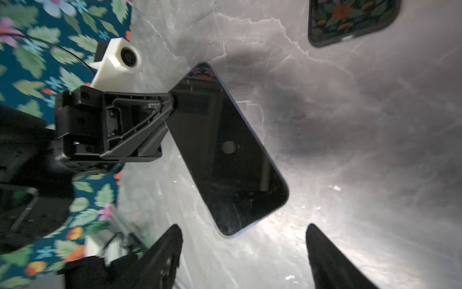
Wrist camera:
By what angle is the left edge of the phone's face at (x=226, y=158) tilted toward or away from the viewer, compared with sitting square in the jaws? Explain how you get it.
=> Normal (right, down, forward): x=-0.36, y=-0.13, z=-0.92
Line between the fingertips: x=1.00, y=0.00, z=-0.05
Result: 18 degrees away
